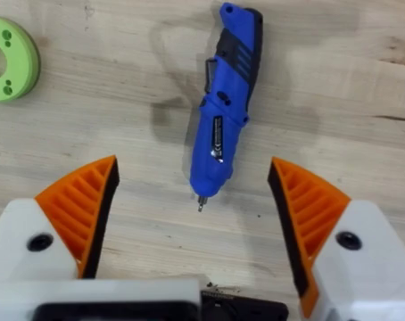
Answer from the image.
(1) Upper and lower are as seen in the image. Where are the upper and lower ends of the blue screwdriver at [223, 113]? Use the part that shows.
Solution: [249, 7] and [198, 210]
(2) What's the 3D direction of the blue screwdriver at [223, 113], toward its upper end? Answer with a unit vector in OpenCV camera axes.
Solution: [0.23, -0.94, -0.27]
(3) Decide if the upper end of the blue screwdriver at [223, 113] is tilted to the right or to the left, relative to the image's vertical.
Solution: right
